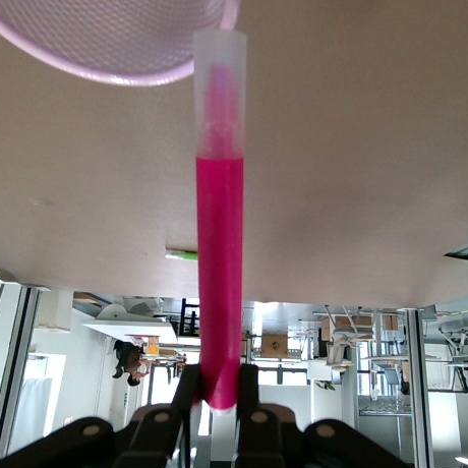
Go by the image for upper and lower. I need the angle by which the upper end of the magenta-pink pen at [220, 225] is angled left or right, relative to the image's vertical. 0°.
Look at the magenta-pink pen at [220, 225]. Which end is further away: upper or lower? Lower.
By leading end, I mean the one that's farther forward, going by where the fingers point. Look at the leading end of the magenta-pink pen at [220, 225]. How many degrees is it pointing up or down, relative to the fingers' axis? Down by 72°.
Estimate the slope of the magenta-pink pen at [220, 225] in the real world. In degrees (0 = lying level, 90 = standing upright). 48°.
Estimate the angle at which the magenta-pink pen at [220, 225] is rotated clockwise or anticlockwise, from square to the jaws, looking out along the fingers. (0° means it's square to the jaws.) Clockwise by 3°.
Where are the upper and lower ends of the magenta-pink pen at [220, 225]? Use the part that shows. [221, 30] and [219, 411]
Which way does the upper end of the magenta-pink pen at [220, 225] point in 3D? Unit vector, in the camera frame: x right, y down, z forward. (0.02, -0.92, -0.39)
